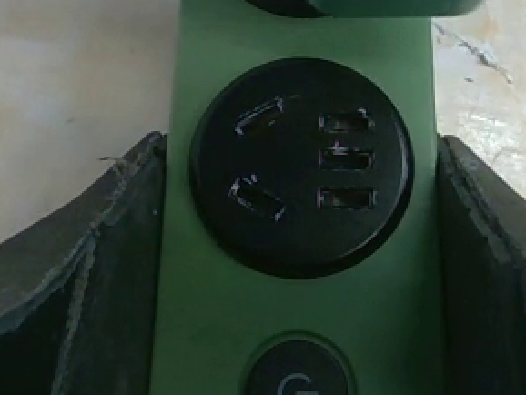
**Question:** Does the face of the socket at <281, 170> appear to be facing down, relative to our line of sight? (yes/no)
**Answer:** no

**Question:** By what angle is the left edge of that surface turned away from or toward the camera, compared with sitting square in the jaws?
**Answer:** 0 degrees

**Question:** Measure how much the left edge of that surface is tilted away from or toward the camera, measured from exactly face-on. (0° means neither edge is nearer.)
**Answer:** away by 1 degree

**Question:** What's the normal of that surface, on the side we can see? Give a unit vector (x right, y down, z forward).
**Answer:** x=-0.05, y=-0.24, z=-0.97

